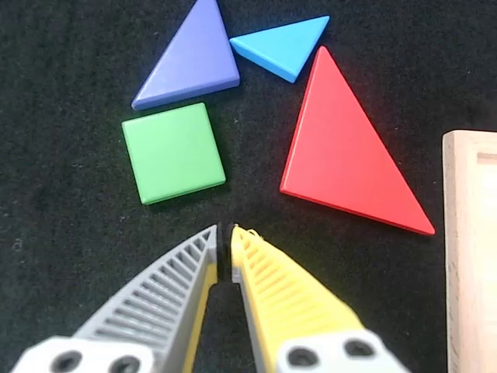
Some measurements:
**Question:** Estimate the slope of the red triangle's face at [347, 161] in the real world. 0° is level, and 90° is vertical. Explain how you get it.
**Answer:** Normal (right, down, forward): (0.01, -0.18, -0.98)
Up: (0.01, -0.17, -0.99)
Result: 1 deg

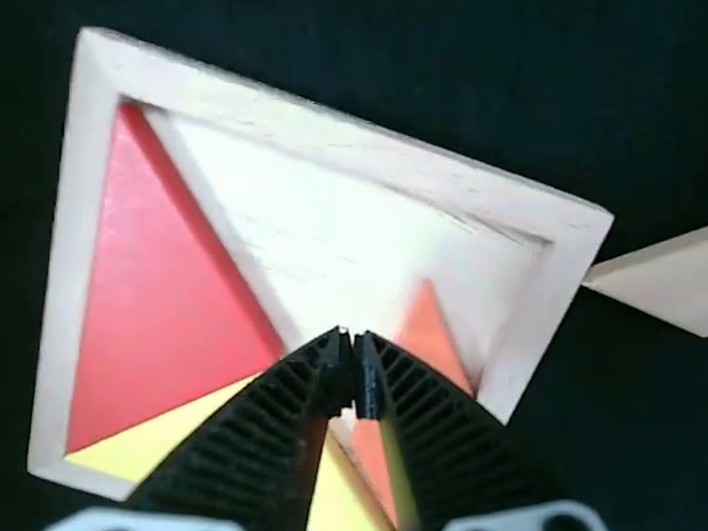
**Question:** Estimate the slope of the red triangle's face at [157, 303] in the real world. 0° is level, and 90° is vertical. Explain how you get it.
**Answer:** Normal (right, down, forward): (-0.15, 0.32, -0.94)
Up: (-0.11, 0.32, -0.94)
Result: 2 deg

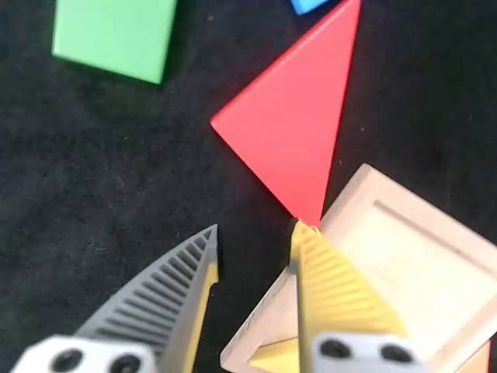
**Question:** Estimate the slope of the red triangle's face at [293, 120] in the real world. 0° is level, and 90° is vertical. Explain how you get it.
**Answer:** Normal (right, down, forward): (0.14, 0.31, -0.94)
Up: (0.12, 0.32, -0.94)
Result: 1 deg

